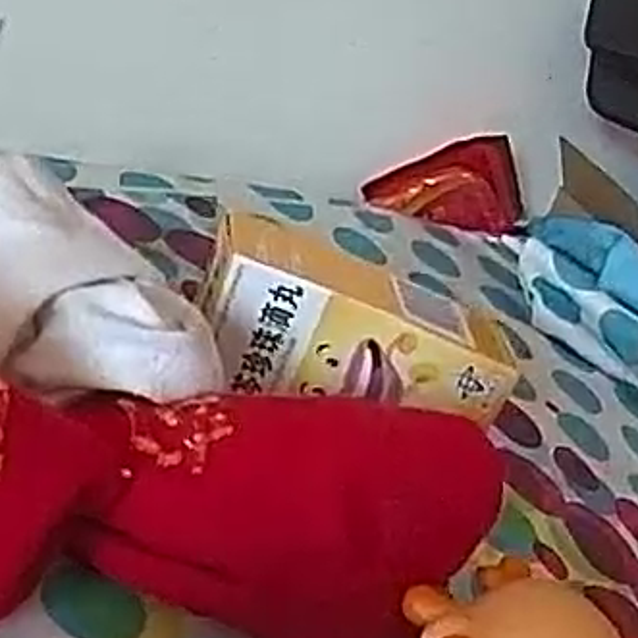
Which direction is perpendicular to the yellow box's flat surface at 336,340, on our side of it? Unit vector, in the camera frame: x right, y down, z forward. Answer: (0.09, 0.47, -0.88)
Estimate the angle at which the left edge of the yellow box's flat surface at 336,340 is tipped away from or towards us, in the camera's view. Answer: towards us by 7°
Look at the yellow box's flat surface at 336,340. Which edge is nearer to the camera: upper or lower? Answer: the upper edge
